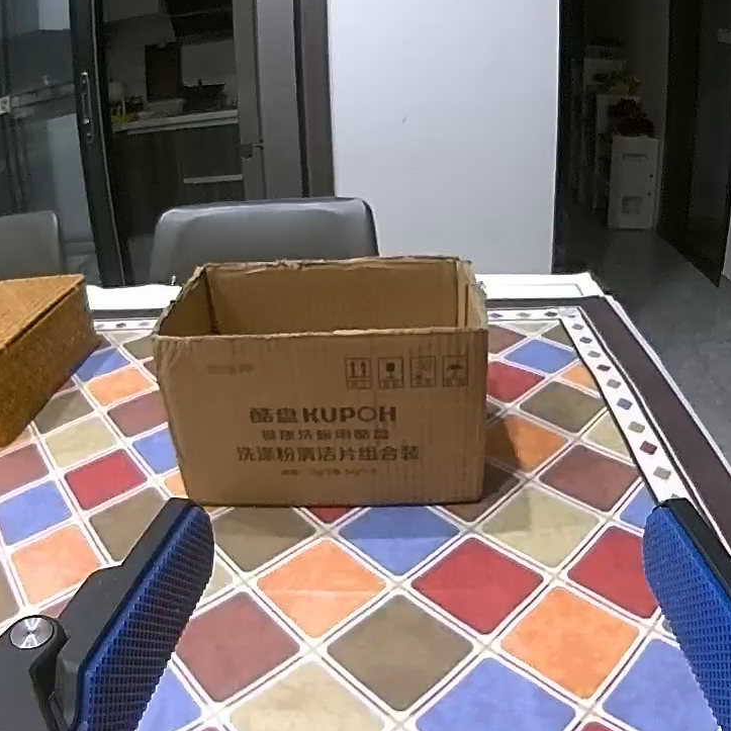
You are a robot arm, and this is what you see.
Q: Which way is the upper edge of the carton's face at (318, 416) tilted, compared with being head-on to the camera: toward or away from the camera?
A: Toward the camera
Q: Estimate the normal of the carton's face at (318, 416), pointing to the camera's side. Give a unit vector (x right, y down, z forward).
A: [-0.05, 0.50, -0.87]
